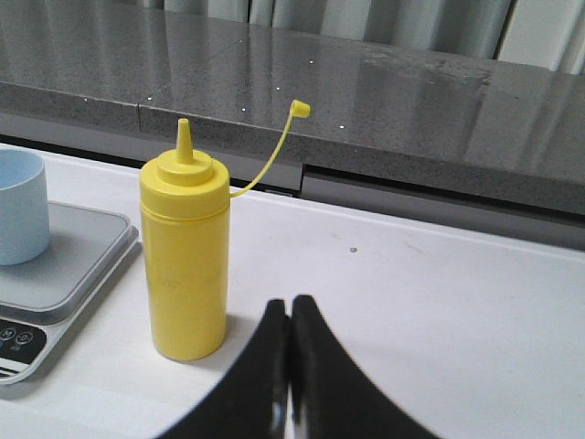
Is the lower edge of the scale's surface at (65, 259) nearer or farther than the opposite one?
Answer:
Nearer
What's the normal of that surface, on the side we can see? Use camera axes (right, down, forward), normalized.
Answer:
x=0.11, y=-0.82, z=-0.56
